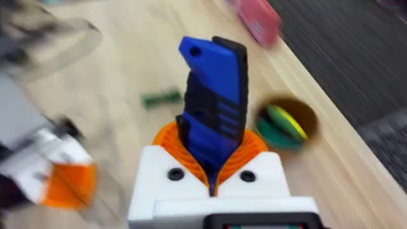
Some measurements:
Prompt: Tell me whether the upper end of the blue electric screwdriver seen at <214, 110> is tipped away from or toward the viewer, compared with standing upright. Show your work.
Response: Ends: upper <219, 37>; lower <208, 184>
Axis, lower to upper (right, down, forward): (0.05, -0.91, -0.40)
Up: (0.07, -0.50, -0.86)
Result: away from the viewer

